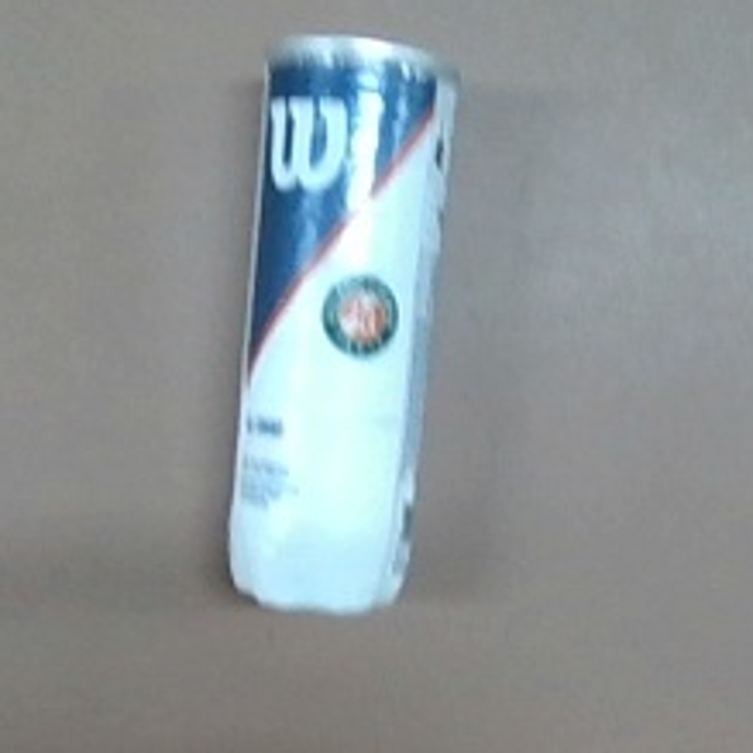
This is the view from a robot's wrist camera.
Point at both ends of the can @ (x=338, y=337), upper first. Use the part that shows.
(x=367, y=38) and (x=312, y=611)
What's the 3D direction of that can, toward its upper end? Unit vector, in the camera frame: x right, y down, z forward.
[0.11, -0.99, -0.03]
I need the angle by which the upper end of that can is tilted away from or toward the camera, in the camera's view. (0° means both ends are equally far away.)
0°.
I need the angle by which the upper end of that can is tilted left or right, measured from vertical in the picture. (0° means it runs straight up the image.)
Right by 6°.
